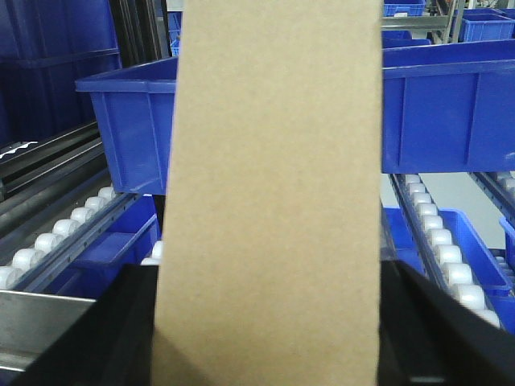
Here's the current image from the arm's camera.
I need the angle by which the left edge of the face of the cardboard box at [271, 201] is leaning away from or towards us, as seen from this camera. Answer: away from us by 3 degrees
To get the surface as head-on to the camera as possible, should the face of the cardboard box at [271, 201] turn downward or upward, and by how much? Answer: turn it downward by 1 degree
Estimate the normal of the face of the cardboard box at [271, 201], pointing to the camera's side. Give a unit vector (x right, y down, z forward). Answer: x=-0.08, y=-0.04, z=-1.00
